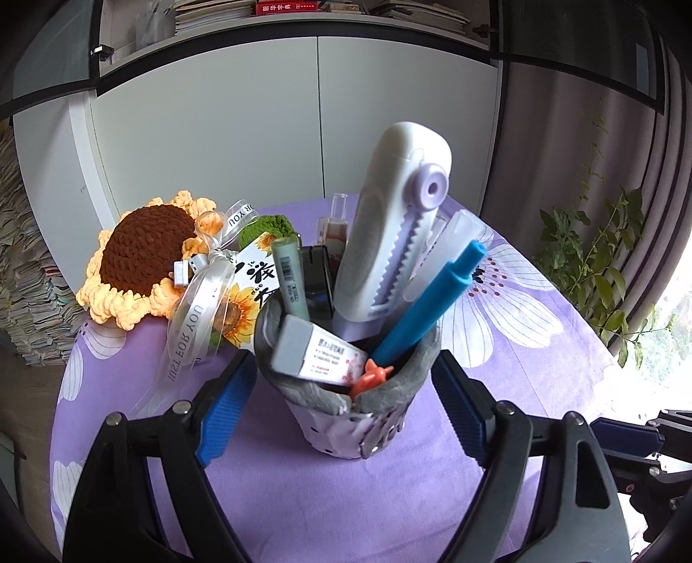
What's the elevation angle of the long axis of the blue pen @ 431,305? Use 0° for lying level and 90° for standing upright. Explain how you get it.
Ends: lower 376,364; upper 482,244
Axis, upper to lower (right, down, forward): x=-0.40, y=0.69, z=0.60
Up: x=-0.01, y=-0.75, z=-0.66
Result: 66 deg
